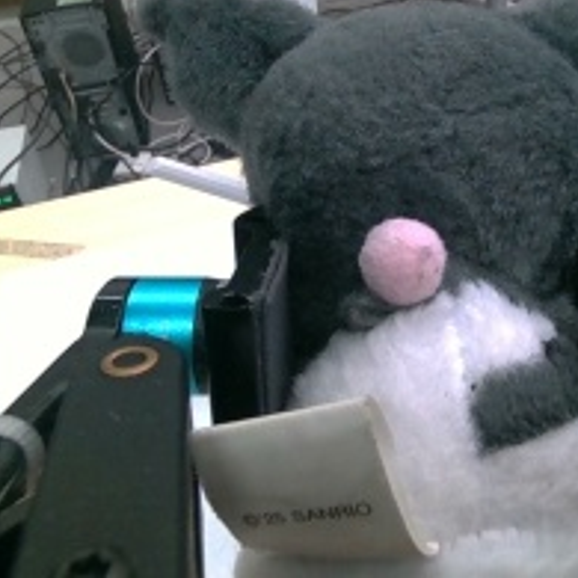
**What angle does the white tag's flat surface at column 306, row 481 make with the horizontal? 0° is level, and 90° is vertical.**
67°.

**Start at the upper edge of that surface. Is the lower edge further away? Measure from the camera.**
Yes.

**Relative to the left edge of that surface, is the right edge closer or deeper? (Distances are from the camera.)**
Closer.

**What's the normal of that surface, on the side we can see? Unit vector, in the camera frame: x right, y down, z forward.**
[-0.31, 0.39, -0.87]

